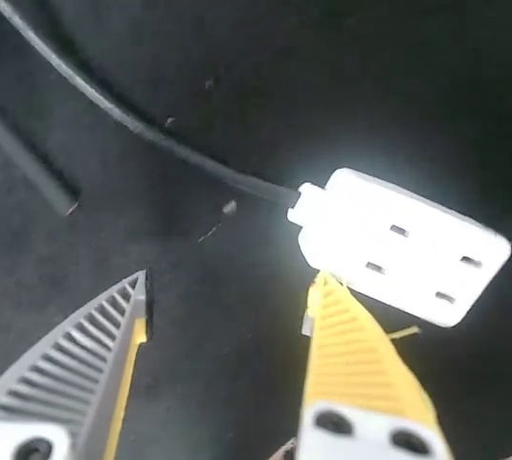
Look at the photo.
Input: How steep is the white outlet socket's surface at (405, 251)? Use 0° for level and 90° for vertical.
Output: 9°
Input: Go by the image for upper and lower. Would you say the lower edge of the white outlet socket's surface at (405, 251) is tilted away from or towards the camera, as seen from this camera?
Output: away
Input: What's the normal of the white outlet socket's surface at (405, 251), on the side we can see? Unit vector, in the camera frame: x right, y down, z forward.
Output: x=-0.06, y=0.34, z=-0.94
